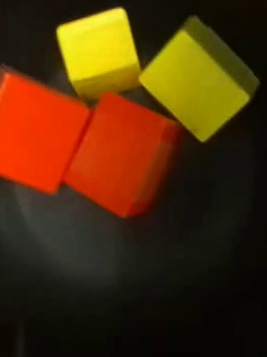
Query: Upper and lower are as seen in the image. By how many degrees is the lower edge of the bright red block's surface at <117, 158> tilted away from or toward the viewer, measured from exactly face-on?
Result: 6 deg away from the viewer
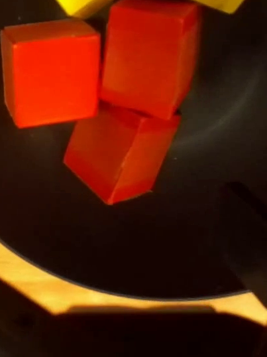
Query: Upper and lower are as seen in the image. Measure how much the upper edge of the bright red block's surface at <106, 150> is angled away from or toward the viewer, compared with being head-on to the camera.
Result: 3 deg toward the viewer
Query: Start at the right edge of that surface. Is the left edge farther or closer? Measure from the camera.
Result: Farther
